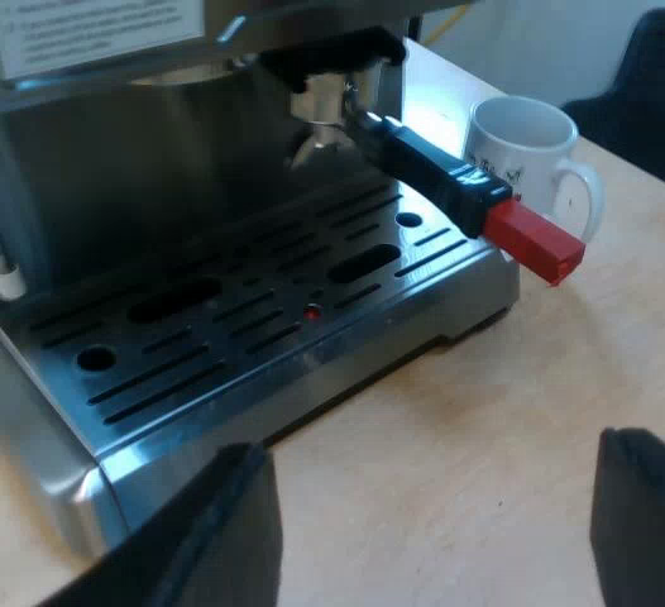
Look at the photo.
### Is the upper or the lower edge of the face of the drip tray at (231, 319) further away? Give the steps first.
Normal (right, down, forward): [0.07, -0.74, -0.66]
Result: Upper.

